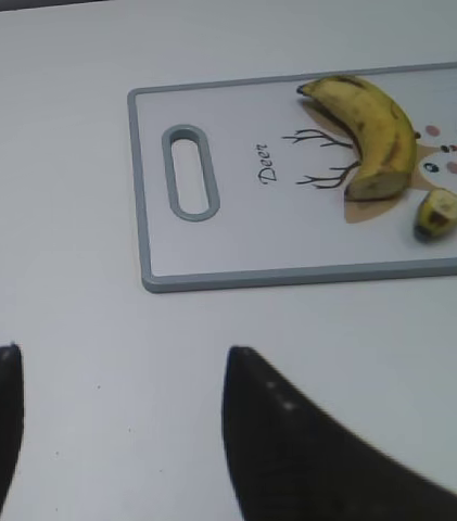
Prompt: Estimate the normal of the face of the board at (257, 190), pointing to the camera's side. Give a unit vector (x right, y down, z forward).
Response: x=0.09, y=-0.56, z=-0.82

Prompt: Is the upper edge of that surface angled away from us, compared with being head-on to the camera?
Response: Yes

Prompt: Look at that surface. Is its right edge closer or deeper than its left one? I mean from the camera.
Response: Deeper

